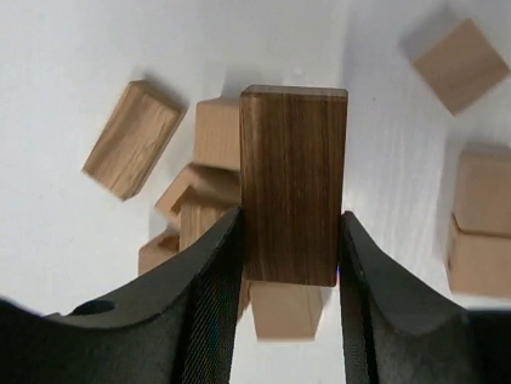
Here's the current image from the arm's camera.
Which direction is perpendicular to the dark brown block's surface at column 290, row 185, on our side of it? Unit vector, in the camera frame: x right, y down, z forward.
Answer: x=-0.21, y=0.32, z=-0.92
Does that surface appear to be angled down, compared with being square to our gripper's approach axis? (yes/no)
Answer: No
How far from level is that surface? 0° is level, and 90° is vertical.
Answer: 6°
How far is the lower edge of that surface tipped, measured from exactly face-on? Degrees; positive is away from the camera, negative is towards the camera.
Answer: 18
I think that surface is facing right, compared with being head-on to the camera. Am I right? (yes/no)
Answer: No
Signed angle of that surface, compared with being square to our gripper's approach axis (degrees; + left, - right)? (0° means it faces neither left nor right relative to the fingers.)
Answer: 7
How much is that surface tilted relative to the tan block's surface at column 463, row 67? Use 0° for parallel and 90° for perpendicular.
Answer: 5°
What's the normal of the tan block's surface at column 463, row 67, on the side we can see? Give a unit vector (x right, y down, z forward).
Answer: x=-0.28, y=0.25, z=-0.93
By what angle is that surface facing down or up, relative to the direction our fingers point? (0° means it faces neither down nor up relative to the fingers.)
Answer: 39° up
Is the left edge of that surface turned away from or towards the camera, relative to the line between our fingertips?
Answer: Away
